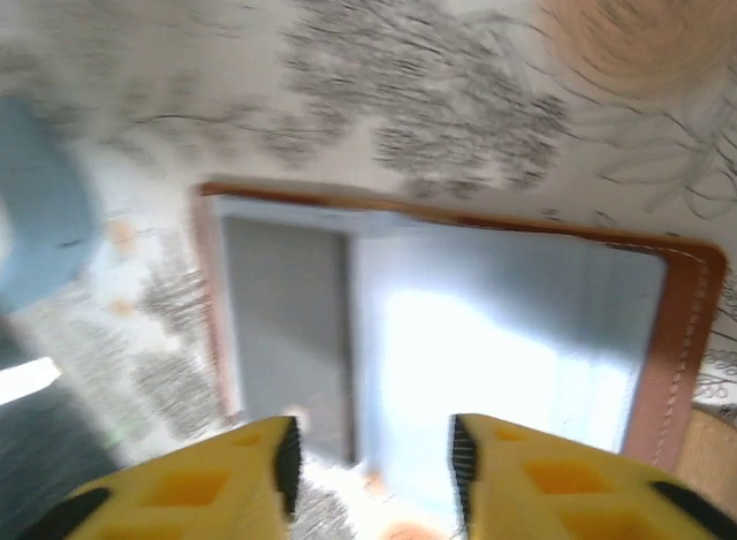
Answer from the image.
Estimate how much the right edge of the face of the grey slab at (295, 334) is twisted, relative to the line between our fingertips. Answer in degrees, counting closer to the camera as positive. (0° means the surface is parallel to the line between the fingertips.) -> 32
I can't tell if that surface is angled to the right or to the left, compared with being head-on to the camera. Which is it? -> Left
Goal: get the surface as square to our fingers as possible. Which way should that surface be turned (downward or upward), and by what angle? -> Turn it 6° down
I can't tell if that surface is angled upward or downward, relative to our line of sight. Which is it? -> Down
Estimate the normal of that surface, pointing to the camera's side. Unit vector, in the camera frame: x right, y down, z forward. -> x=-0.53, y=0.29, z=-0.80
